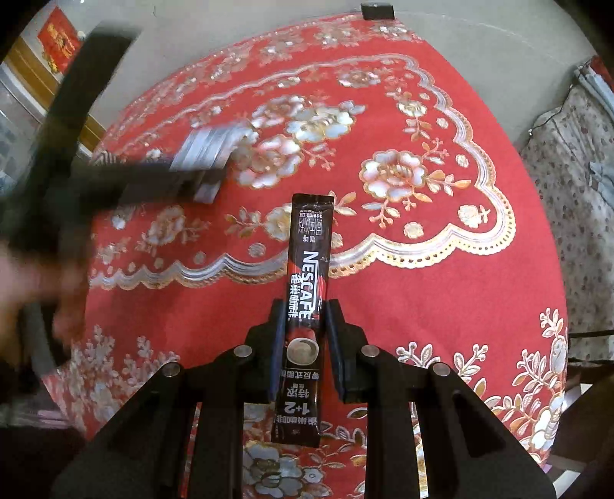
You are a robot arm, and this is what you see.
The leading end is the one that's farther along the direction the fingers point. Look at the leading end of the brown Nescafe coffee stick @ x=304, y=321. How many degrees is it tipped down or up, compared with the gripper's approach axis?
48° up.

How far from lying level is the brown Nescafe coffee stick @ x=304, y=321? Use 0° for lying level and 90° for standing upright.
7°.

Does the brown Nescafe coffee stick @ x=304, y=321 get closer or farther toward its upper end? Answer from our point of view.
Farther.

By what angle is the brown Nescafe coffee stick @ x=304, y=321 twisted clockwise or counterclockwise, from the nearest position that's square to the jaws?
5° clockwise.

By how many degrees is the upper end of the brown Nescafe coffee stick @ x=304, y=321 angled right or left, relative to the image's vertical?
4° right.

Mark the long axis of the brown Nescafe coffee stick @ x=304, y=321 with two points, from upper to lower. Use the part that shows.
x=312, y=194 and x=295, y=446

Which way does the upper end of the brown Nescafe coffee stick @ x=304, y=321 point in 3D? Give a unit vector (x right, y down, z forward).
x=0.06, y=-0.88, z=0.46

